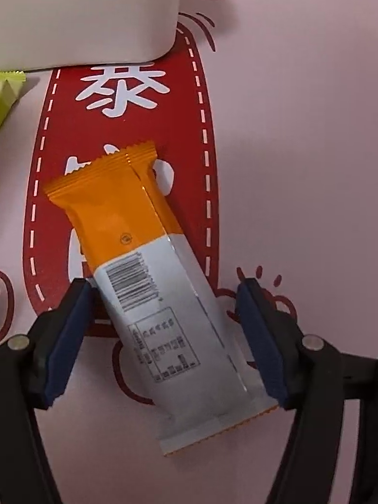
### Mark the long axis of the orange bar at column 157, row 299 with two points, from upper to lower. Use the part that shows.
column 96, row 158 and column 225, row 433

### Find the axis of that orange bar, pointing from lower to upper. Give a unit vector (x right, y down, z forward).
(-0.44, -0.89, 0.15)

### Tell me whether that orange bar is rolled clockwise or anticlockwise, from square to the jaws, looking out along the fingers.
anticlockwise

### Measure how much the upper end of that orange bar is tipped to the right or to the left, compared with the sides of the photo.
25 degrees left

